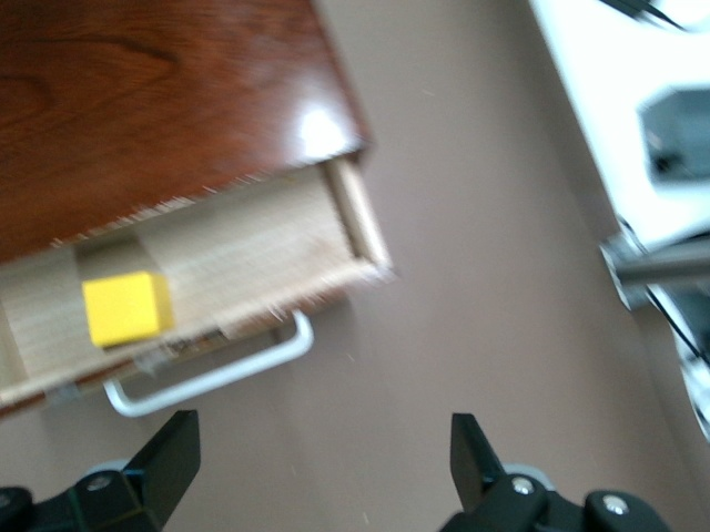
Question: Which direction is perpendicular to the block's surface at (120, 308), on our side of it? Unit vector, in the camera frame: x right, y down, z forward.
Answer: (0.20, -0.16, -0.97)

